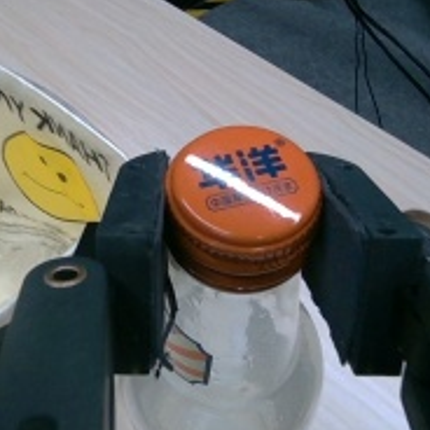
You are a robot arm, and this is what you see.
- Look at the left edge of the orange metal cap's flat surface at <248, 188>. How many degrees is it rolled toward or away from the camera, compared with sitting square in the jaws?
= 0 deg
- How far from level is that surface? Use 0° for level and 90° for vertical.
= 4 deg
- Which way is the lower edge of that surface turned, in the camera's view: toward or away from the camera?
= Toward
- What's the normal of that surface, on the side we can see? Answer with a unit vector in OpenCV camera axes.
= [0.05, -0.61, -0.79]
